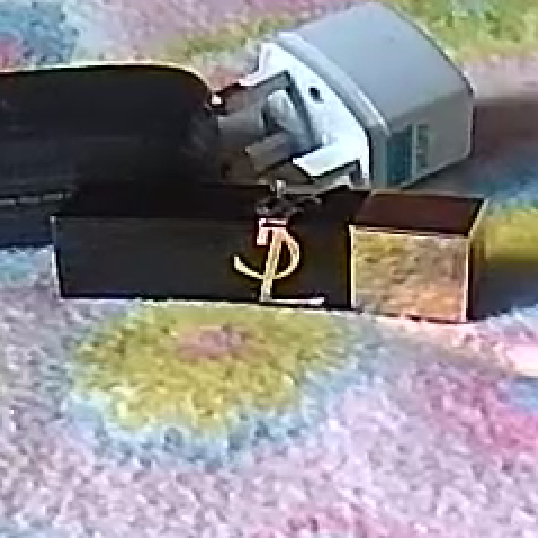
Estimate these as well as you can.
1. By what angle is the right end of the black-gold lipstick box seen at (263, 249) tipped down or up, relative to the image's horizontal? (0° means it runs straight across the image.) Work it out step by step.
Ends: right (474, 267); left (51, 242)
Result: down by 3 degrees
